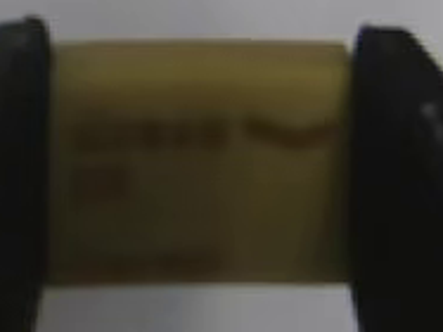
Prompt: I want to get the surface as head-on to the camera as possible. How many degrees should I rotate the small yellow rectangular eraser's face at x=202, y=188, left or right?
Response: turn it left by 2 degrees

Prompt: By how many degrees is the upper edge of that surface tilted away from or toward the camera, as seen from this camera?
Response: toward by 24 degrees

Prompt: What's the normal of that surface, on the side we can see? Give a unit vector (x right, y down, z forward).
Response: [0.05, 0.40, -0.92]

